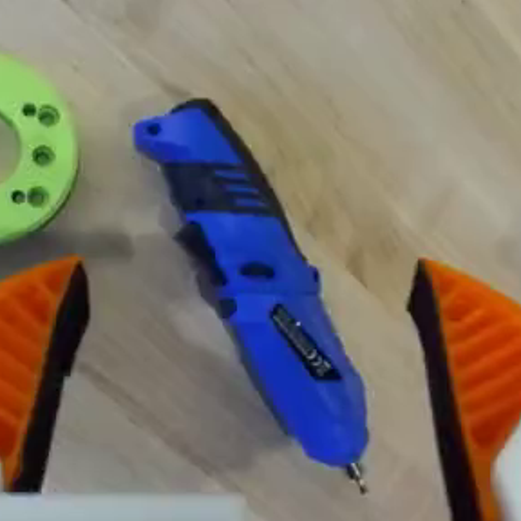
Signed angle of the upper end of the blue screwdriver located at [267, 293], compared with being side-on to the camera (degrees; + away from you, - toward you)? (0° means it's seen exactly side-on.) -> -5
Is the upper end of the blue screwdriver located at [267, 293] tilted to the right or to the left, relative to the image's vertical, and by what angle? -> 24 degrees to the left.
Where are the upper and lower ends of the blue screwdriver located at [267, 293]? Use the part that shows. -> [182, 101] and [358, 495]
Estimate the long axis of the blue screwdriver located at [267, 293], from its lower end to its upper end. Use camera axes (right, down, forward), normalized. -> [-0.41, -0.91, -0.03]
